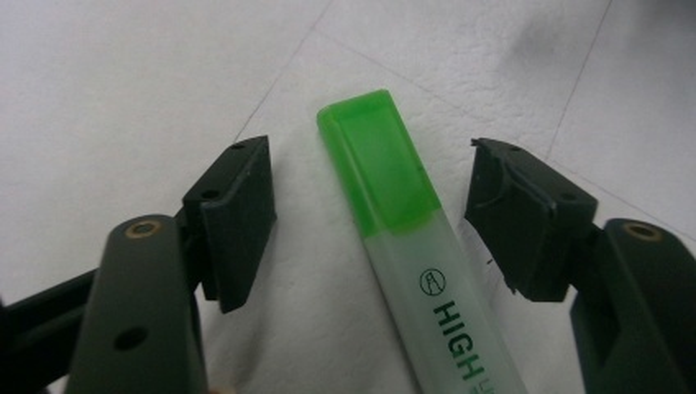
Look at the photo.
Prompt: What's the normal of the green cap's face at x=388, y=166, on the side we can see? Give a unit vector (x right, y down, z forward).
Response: (0.12, -0.23, -0.97)

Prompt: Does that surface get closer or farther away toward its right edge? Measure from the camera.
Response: farther away

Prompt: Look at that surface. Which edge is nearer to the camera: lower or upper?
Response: lower

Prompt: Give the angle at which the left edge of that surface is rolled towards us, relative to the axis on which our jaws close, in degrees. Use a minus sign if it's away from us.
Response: 7

